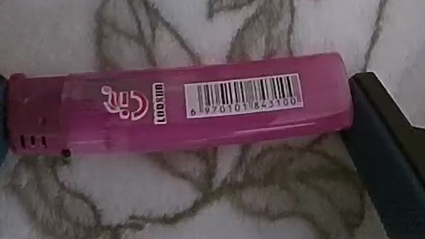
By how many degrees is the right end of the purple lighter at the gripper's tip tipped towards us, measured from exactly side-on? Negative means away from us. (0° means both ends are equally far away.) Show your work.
Ends: right (349,87); left (6,120)
Axis, left to right (right, down, forward): x=0.99, y=-0.11, z=0.07
Result: 0

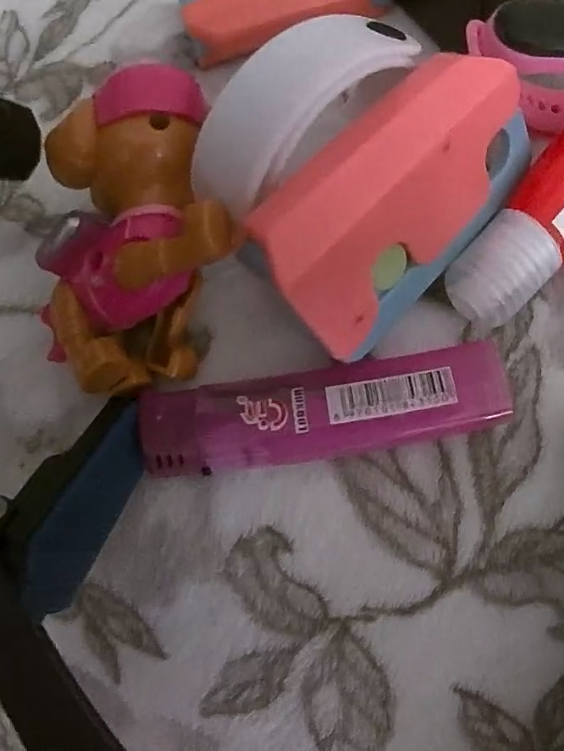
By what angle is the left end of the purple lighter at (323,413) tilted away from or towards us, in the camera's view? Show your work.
Ends: left (138,440); right (507,372)
Axis, right to left (right, down, forward): x=-0.98, y=0.18, z=0.10
Result: 2° away

